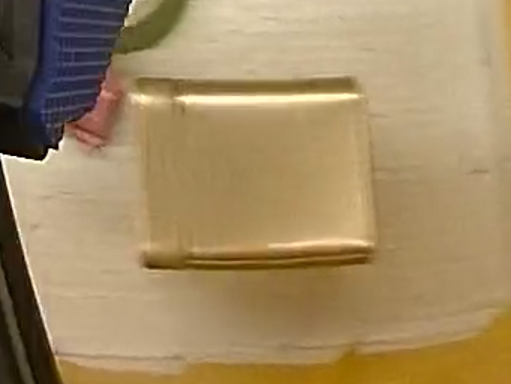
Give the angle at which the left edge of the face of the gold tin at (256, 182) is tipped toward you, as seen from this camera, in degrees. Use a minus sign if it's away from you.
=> 3
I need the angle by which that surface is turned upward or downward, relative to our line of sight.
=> 2 degrees down
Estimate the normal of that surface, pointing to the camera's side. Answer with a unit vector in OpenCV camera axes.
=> (0.06, 0.05, -1.00)
